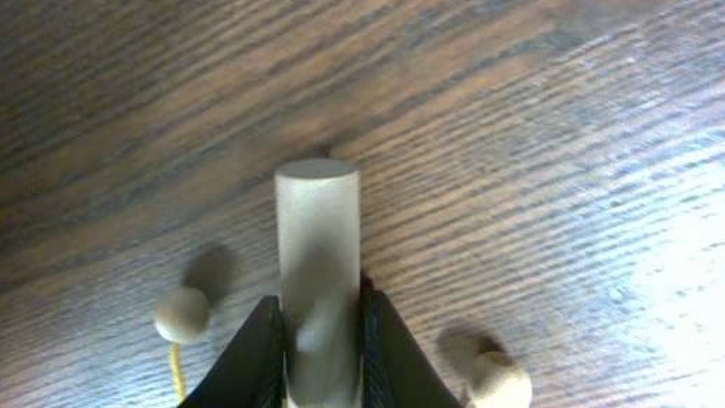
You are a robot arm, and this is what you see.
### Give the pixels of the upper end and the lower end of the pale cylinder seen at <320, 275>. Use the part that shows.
<317, 160> and <322, 406>

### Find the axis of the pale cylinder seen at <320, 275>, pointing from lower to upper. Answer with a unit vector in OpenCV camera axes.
[-0.01, -0.99, -0.17]

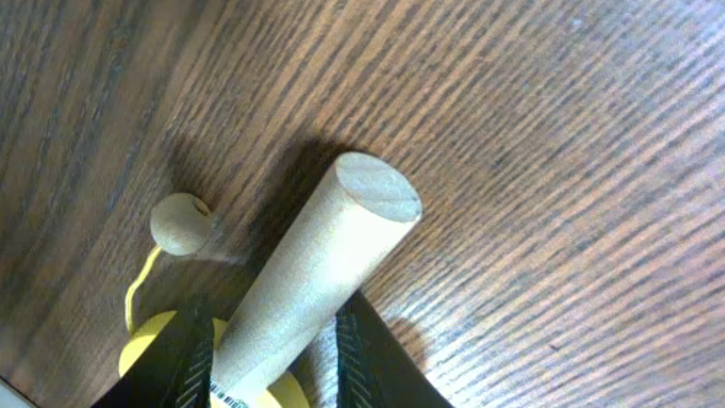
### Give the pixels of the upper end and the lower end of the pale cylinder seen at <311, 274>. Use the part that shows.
<392, 167> and <223, 390>

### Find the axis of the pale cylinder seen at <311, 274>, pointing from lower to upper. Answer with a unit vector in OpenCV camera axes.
[0.52, -0.70, -0.50]

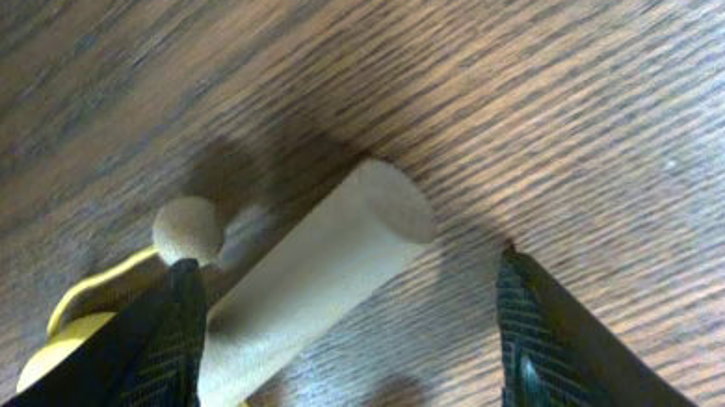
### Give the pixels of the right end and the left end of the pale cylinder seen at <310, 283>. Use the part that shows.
<415, 186> and <193, 390>

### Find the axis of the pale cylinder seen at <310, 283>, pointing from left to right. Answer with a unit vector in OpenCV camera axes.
[0.64, -0.60, -0.48]

